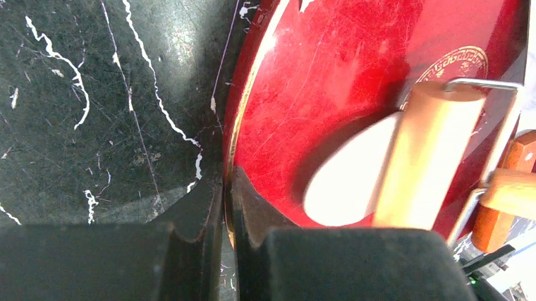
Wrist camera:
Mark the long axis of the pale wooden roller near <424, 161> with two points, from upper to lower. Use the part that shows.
<453, 83> and <395, 236>
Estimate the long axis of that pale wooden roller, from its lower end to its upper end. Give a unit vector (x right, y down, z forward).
x=0.08, y=-0.86, z=-0.50
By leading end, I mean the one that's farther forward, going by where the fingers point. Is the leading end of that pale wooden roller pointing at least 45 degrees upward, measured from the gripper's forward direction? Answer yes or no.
yes
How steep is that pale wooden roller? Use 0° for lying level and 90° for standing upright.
5 degrees
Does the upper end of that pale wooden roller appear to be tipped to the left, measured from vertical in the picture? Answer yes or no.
no
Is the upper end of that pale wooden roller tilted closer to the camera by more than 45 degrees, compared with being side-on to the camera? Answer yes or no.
no
